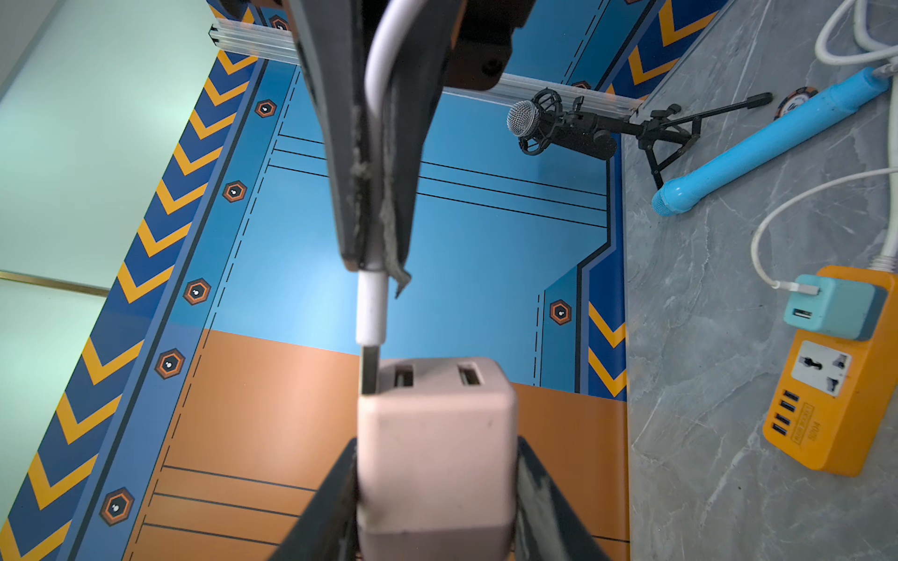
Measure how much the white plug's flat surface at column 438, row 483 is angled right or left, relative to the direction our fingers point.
5 deg right
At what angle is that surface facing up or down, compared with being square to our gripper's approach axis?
23 deg up
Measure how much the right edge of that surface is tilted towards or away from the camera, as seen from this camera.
5 deg away from the camera
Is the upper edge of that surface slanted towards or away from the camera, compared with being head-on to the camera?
Towards the camera
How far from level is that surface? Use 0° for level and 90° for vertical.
87 deg
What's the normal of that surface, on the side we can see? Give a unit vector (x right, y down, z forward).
x=0.10, y=0.07, z=-0.99
